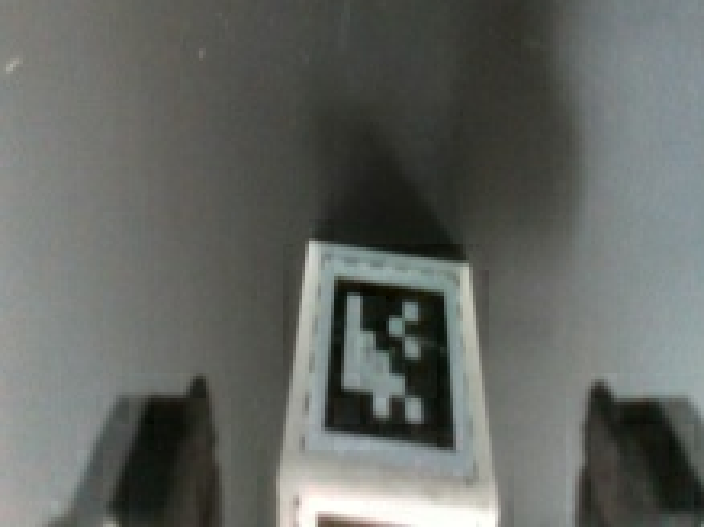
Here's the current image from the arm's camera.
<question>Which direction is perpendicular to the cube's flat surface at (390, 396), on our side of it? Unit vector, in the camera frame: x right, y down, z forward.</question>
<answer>[0.06, -0.77, -0.64]</answer>
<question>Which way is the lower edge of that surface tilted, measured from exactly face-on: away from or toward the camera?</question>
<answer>toward the camera</answer>
